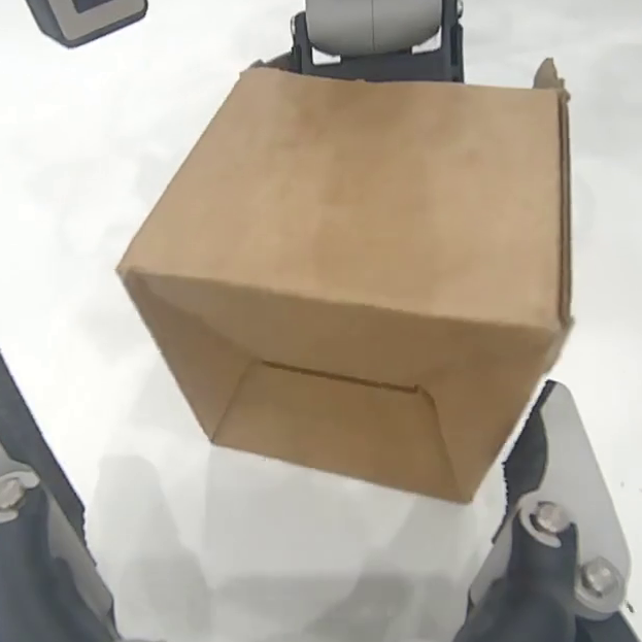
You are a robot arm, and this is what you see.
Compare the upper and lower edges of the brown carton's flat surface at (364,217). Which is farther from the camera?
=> upper
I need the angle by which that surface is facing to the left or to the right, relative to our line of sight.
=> 3° left
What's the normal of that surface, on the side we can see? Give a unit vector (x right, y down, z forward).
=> (-0.09, -0.61, -0.78)
